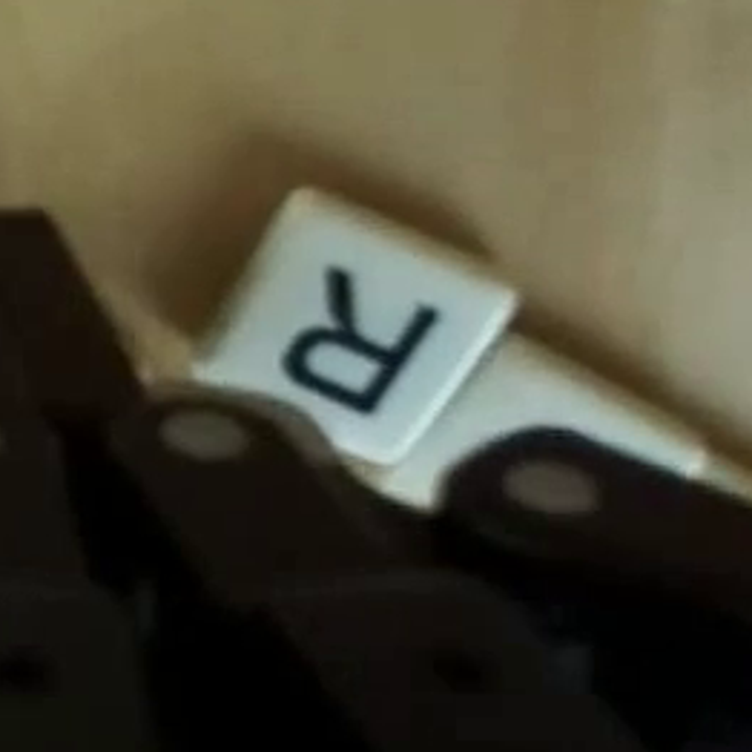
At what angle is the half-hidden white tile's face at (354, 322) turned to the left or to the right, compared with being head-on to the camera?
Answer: Right by 4°
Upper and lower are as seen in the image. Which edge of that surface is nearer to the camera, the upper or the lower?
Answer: Upper
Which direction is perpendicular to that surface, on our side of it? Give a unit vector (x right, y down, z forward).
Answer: [0.07, 0.52, -0.85]
